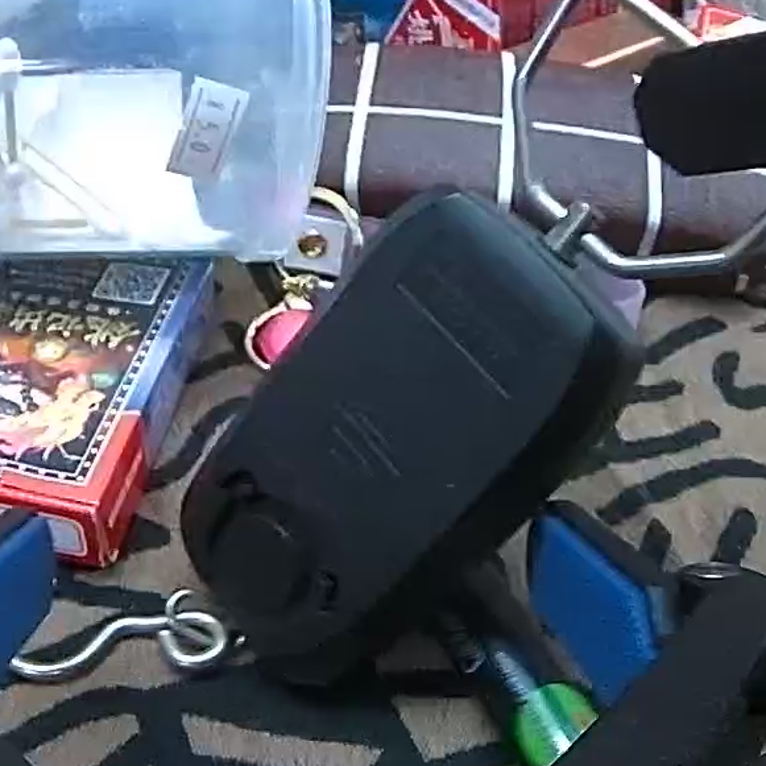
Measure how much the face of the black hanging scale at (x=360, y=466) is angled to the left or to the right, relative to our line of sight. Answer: 36 deg left
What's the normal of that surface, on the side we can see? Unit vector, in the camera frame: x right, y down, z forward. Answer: (-0.55, 0.14, -0.82)
